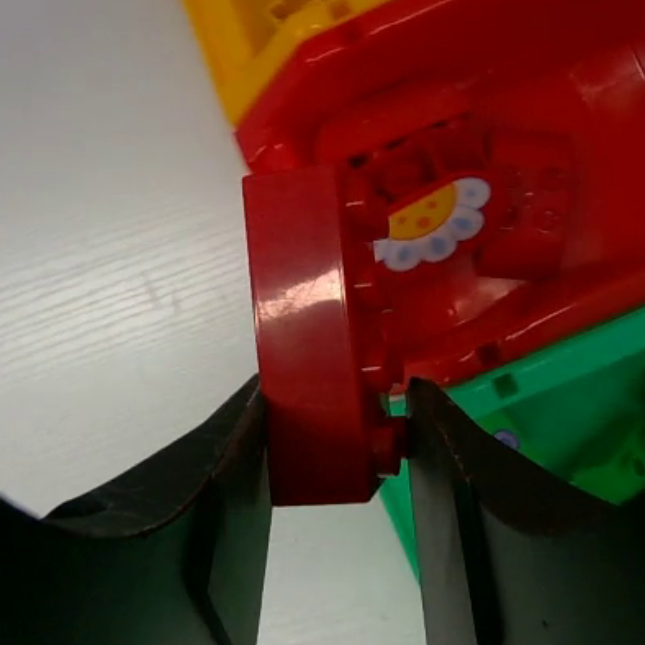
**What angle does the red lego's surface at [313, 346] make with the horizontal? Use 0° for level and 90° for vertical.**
4°.

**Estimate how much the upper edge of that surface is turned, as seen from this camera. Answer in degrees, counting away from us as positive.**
0

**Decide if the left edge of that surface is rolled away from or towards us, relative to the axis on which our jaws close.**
Away.

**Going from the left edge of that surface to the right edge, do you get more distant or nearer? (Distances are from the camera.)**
Nearer.

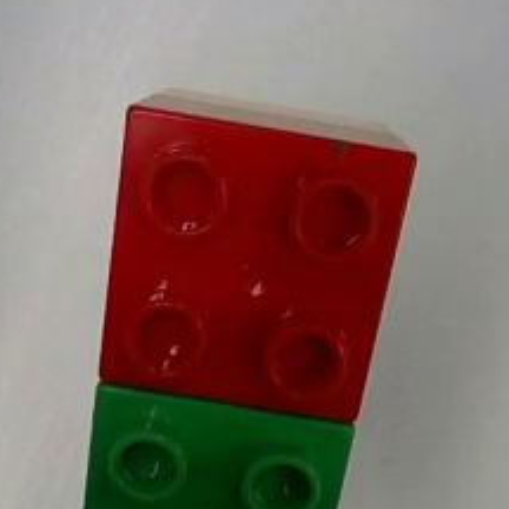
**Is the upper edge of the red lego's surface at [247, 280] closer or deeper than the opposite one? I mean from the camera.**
Closer.

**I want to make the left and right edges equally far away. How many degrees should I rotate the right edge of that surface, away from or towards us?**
Turn it away from us by 2°.

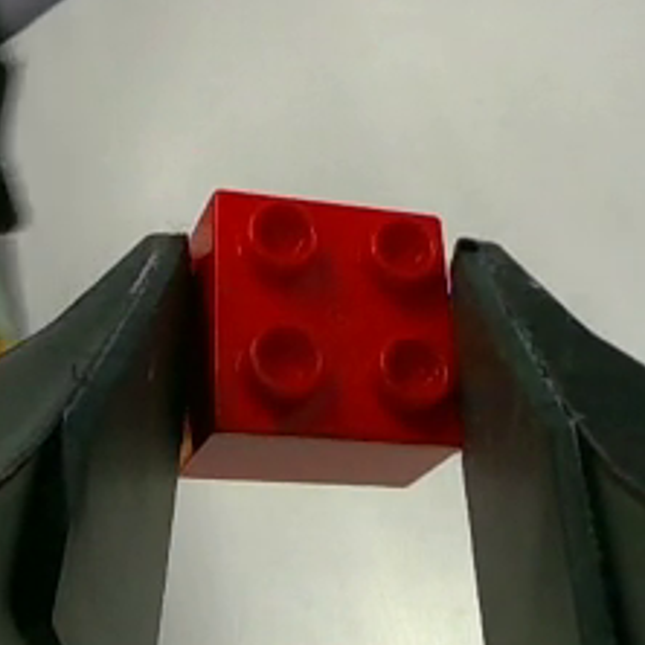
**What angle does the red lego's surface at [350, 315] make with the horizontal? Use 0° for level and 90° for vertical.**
47°.

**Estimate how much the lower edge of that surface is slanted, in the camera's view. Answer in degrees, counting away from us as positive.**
-24

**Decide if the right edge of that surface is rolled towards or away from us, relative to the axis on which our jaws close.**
Away.

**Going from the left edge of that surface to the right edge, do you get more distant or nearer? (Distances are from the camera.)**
More distant.

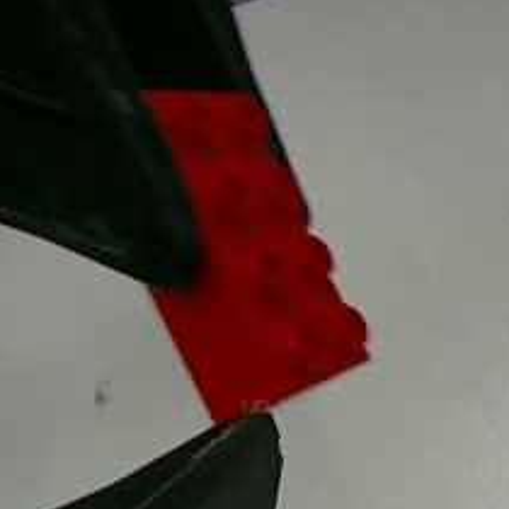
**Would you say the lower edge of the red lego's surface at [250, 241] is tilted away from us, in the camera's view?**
No.

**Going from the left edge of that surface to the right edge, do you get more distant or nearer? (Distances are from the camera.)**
More distant.

